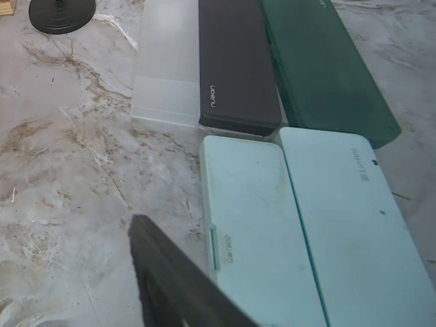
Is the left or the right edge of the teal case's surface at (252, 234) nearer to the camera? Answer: Left
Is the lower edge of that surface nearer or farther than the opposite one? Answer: Nearer
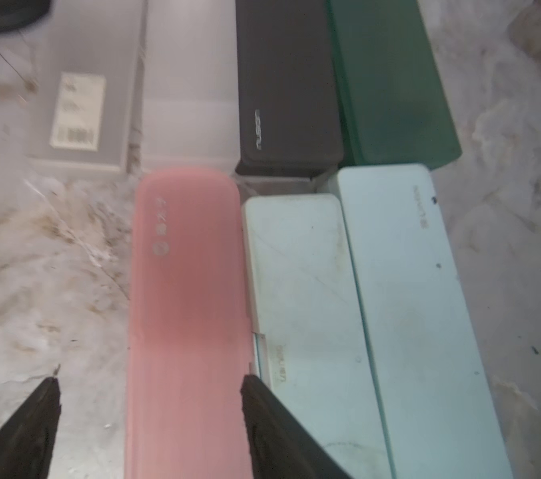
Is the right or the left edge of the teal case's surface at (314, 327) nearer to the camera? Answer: Left
